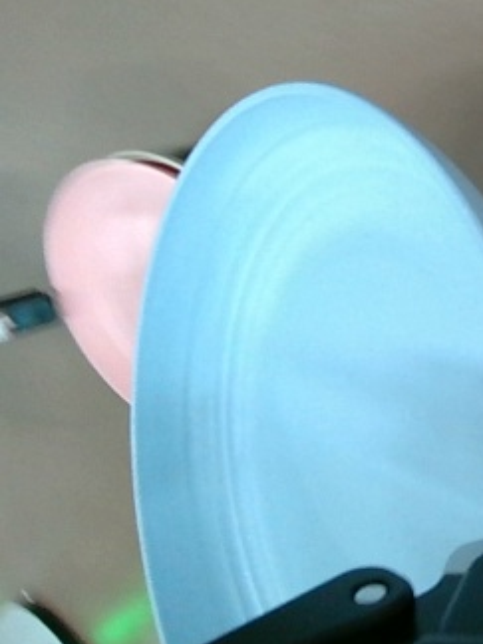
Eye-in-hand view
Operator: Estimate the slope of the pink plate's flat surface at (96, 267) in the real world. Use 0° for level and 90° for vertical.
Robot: 4 degrees
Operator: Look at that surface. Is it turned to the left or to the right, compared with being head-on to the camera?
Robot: To the left
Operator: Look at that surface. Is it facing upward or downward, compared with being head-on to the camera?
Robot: Downward
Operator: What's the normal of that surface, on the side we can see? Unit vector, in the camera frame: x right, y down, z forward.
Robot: x=-0.71, y=0.41, z=-0.57
